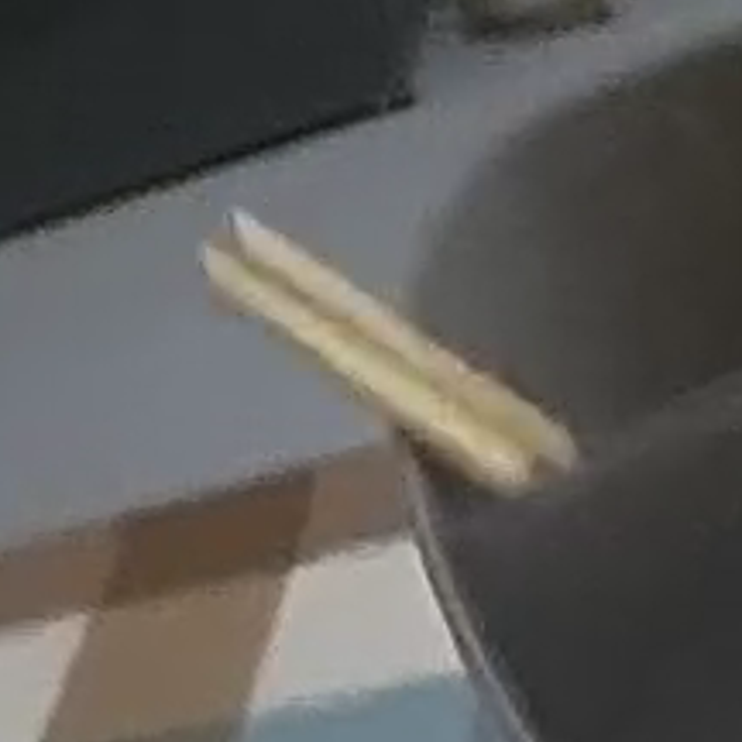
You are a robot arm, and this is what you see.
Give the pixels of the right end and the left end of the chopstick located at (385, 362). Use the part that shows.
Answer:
(557, 485) and (212, 240)
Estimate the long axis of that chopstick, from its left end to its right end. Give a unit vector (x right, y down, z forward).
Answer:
(0.78, 0.56, 0.27)
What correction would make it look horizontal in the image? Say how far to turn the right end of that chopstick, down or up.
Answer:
turn it 35° up
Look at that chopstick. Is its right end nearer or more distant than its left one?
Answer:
more distant
